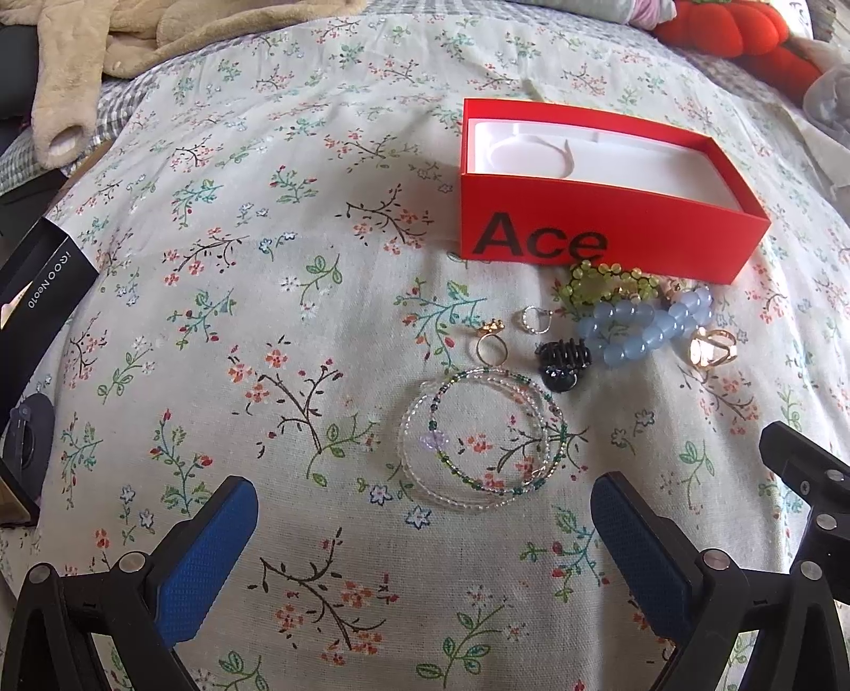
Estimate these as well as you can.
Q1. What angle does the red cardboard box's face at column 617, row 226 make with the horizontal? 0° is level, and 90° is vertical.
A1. 90°.

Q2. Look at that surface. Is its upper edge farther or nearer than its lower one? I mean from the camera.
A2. Nearer.

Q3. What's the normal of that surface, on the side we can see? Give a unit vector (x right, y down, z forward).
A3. x=-0.10, y=0.86, z=-0.50

